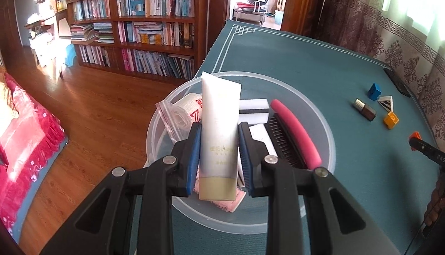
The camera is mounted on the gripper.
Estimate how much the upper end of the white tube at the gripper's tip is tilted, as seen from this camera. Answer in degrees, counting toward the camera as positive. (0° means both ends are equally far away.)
-5
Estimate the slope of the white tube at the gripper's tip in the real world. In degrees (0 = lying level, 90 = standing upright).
29 degrees
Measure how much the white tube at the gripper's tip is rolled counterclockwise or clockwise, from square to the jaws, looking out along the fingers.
3 degrees clockwise
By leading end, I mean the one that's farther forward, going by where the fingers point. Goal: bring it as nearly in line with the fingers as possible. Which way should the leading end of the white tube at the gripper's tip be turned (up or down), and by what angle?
turn it 52 degrees down
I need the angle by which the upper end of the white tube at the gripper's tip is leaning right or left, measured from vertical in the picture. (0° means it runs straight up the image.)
2 degrees right
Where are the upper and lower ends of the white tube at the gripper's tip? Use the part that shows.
<222, 72> and <216, 202>
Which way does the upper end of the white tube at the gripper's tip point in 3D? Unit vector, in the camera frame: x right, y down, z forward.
[0.04, -0.99, 0.14]
